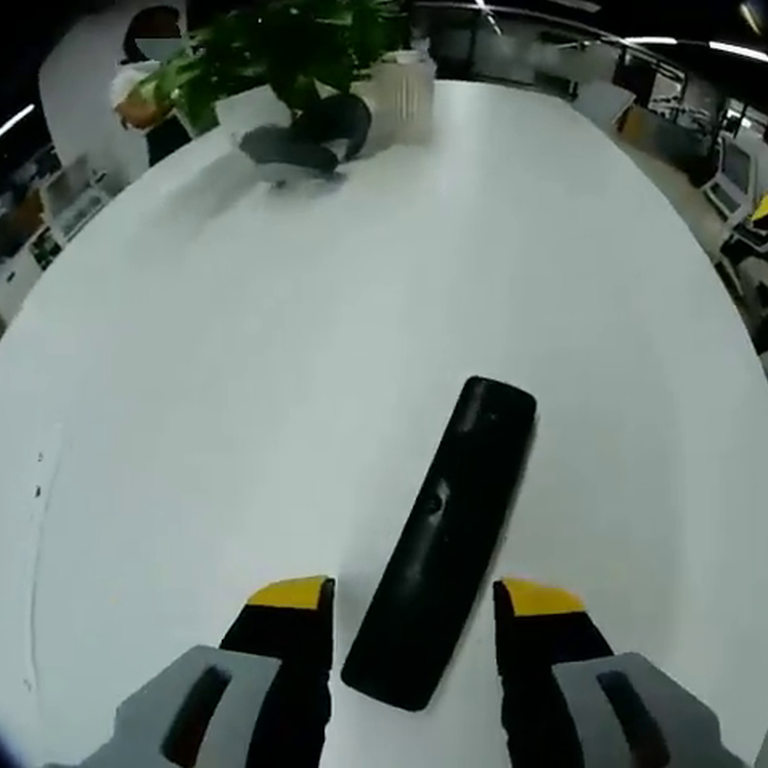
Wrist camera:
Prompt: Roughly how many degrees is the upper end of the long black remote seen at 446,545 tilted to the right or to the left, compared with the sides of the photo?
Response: 20° right

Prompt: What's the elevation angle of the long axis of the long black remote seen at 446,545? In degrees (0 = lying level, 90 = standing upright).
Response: 0°

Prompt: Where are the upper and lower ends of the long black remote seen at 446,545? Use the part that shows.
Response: 499,382 and 381,701

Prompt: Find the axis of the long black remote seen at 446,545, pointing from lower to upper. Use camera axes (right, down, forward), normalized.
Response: [0.40, -0.80, 0.45]

